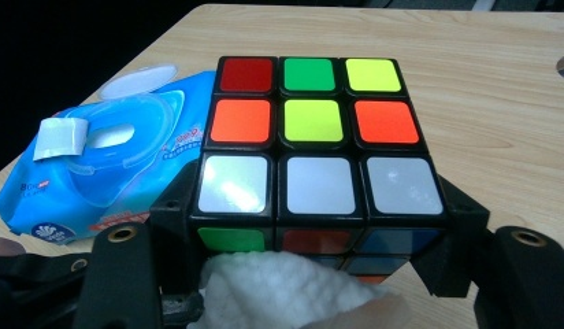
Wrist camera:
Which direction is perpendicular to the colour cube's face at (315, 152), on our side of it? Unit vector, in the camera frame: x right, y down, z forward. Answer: x=0.02, y=-0.51, z=-0.86
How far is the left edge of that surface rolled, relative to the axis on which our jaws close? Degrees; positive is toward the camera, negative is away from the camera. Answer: -1
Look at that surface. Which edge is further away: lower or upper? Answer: upper
